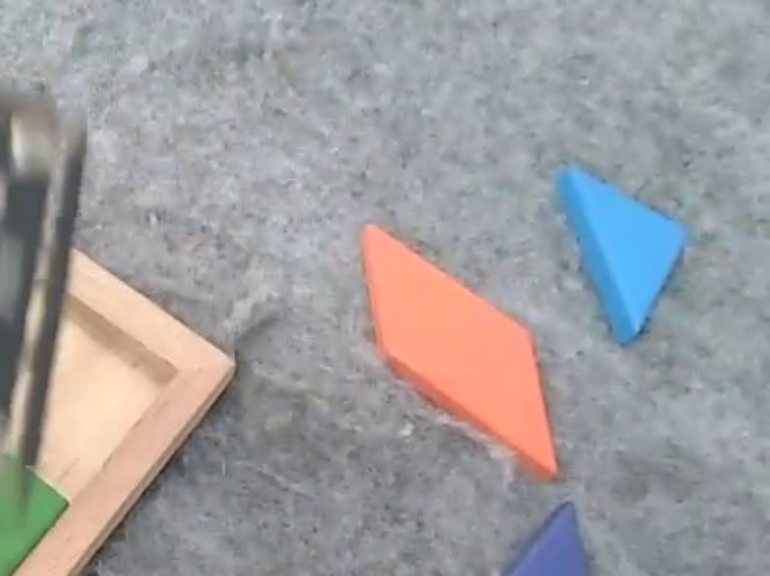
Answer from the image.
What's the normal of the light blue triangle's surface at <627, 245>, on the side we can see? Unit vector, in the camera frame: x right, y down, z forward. x=0.27, y=-0.46, z=-0.85
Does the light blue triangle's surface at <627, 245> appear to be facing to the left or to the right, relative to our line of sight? right
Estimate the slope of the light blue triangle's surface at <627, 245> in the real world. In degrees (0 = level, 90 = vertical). 2 degrees
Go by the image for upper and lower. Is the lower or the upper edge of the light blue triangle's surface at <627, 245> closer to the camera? lower
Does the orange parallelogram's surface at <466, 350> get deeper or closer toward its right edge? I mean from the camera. deeper
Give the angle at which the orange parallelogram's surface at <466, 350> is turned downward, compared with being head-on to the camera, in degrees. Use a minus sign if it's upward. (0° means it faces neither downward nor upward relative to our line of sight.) -22
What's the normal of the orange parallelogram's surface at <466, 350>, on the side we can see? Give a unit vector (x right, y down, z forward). x=0.20, y=-0.43, z=-0.88
